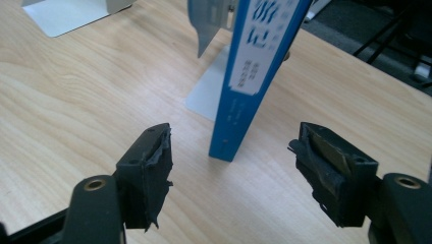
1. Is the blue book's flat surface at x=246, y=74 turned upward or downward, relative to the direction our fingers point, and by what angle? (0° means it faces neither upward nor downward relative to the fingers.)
Downward by 40 degrees.
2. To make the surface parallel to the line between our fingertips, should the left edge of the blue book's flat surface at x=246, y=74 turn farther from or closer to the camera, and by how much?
Turn it closer to the camera by 14 degrees.
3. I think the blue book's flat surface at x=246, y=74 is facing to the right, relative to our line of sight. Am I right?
No.
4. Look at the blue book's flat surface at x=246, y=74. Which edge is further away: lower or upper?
The lower edge.
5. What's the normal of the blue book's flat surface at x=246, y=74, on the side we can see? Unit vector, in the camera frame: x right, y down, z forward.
[-0.24, 0.82, -0.52]
